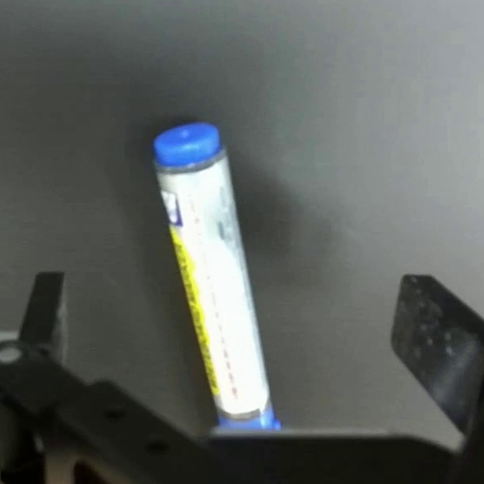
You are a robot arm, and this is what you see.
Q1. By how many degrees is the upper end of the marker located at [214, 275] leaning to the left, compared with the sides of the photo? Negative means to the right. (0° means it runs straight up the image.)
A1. 12

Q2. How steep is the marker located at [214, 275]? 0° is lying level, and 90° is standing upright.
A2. 1 degree

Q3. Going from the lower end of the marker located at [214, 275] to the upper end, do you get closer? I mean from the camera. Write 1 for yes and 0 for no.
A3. 1

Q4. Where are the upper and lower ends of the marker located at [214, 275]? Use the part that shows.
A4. [182, 125] and [248, 433]

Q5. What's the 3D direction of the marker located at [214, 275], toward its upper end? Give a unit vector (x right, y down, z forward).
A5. x=-0.16, y=-0.87, z=-0.47

